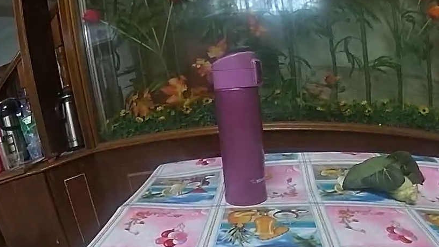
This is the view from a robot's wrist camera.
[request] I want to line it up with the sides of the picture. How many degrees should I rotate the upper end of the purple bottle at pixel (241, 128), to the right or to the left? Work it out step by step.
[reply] Ends: upper (233, 52); lower (248, 205)
Result: Turn it 5° right.
